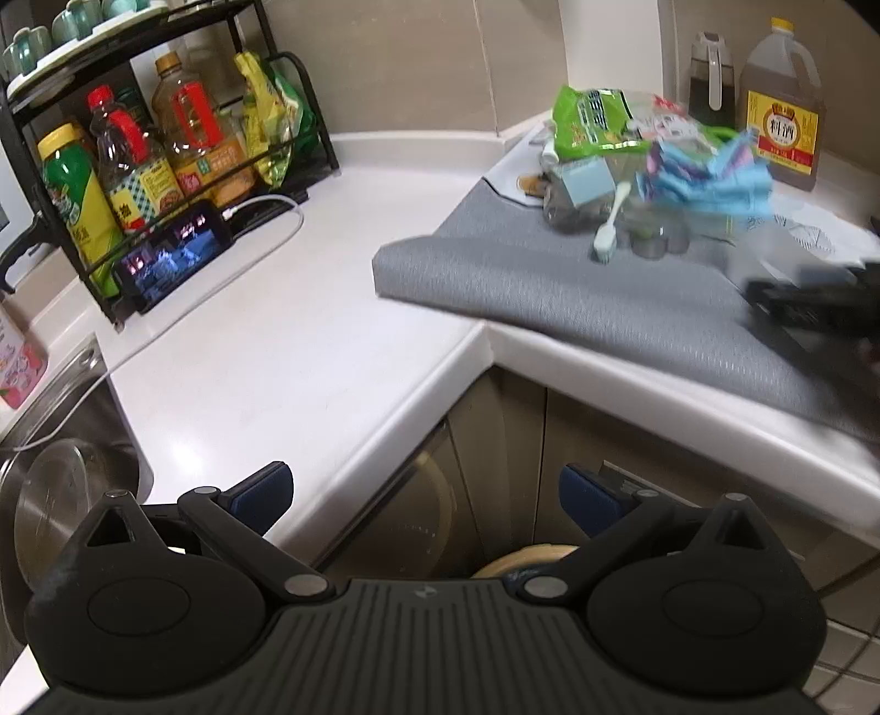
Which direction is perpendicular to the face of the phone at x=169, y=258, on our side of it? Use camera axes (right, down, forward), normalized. x=0.67, y=0.12, z=-0.73
